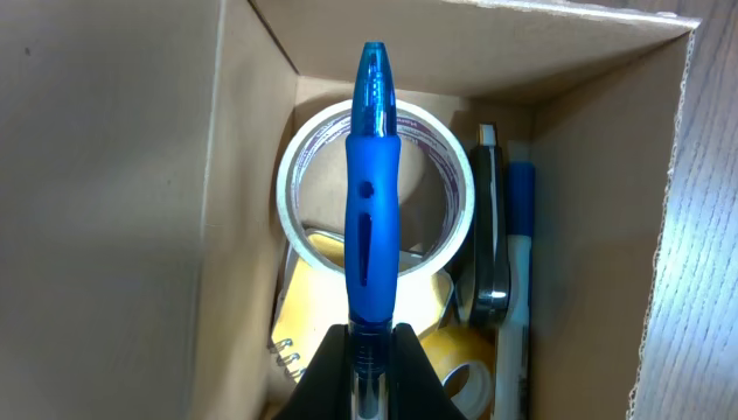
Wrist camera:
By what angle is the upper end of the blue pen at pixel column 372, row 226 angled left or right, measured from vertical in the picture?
2° right
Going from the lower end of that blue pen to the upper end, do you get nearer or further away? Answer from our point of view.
Nearer
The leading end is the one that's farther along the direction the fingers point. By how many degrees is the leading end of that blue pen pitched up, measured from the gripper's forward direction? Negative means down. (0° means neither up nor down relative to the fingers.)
72
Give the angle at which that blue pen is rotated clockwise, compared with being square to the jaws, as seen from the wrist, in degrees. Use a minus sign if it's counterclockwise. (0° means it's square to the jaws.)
1
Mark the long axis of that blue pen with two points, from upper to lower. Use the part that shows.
column 377, row 42 and column 367, row 418
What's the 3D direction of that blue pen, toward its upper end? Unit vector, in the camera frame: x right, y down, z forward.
(0.03, -0.99, -0.14)
